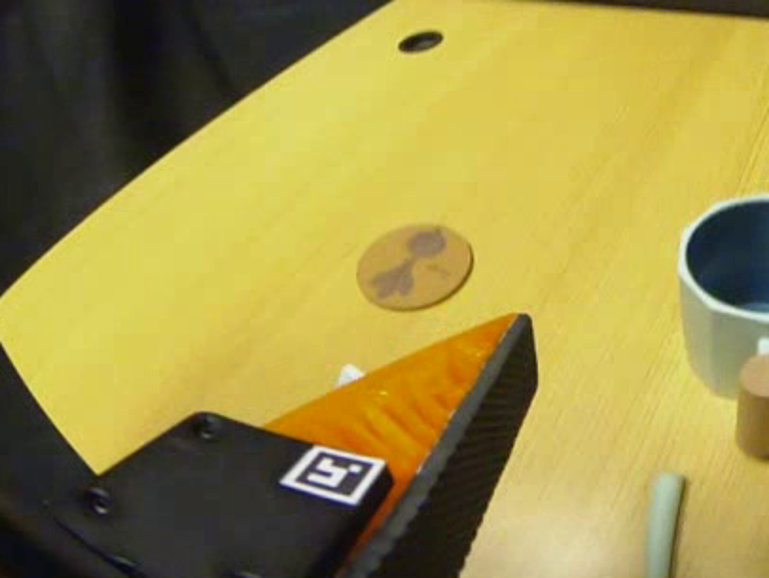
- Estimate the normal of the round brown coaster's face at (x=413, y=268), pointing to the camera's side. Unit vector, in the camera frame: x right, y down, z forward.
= x=-0.37, y=-0.57, z=-0.73
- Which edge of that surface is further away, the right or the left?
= Left.
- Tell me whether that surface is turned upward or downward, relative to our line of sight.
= Up.
